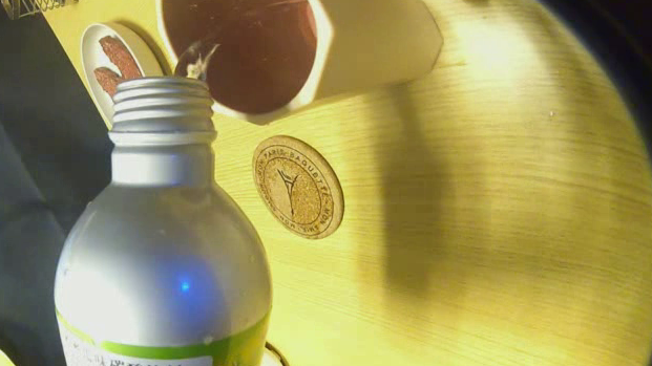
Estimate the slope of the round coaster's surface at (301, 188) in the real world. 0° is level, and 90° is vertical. 3°
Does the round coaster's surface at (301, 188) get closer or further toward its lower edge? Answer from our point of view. further
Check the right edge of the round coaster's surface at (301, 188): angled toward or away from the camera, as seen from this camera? toward
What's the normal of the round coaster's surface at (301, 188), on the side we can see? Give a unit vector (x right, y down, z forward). [-0.62, 0.38, -0.69]
